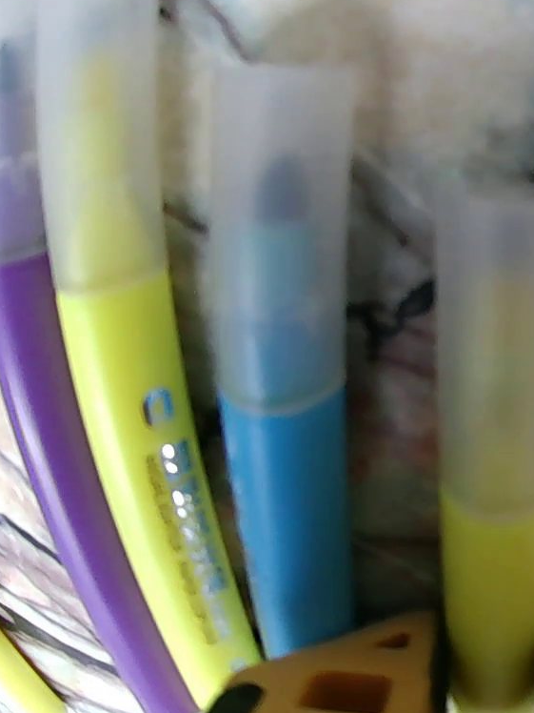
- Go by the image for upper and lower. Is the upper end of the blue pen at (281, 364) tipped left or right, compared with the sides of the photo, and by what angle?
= 2 degrees left
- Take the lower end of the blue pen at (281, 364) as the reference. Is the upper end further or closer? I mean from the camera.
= closer
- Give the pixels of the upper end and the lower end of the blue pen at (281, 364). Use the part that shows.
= (287, 65) and (310, 655)
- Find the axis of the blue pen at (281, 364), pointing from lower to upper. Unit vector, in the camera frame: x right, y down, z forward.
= (-0.03, -0.94, -0.34)
